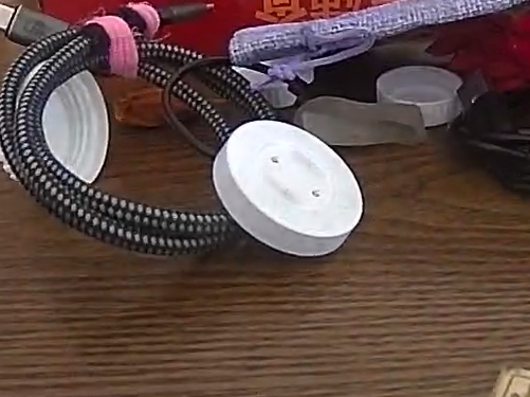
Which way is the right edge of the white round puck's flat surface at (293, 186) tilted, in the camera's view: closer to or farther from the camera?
farther

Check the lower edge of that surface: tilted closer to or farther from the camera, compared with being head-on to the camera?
closer

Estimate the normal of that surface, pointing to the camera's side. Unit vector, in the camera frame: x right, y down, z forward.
[0.45, -0.64, -0.63]

